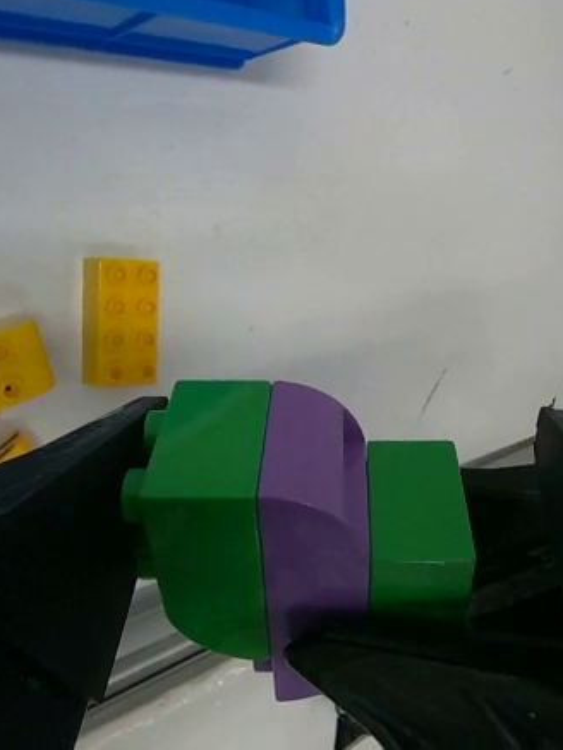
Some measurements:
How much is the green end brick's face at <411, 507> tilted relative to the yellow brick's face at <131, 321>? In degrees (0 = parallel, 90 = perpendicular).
66 degrees
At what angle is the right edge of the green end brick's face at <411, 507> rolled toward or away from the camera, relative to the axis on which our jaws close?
4 degrees away
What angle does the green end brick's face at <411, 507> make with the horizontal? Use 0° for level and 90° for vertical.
66 degrees
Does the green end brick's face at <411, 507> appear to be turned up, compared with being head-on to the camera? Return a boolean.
true
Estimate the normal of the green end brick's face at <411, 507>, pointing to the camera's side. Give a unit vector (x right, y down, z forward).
[-0.01, -0.77, -0.64]
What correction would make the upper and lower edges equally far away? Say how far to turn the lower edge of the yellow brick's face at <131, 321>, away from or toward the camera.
turn it 3 degrees toward the camera
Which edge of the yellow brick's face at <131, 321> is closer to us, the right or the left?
left
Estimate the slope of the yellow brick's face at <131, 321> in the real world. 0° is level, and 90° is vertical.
1 degree
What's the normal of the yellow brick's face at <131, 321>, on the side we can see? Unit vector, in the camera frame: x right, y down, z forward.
[0.60, 0.11, -0.79]
